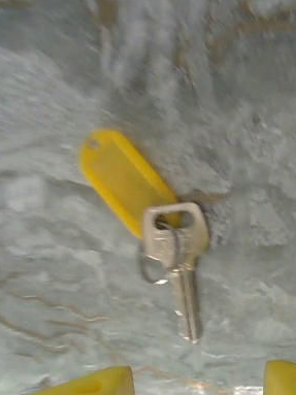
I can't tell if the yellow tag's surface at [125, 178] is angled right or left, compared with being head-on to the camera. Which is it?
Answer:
Left
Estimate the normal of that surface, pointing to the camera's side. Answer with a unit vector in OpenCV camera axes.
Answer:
x=-0.46, y=0.02, z=-0.89
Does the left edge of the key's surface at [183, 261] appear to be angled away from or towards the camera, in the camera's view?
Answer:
Away from the camera
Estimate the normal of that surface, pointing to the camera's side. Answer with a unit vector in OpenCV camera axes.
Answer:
x=-0.47, y=0.06, z=-0.88
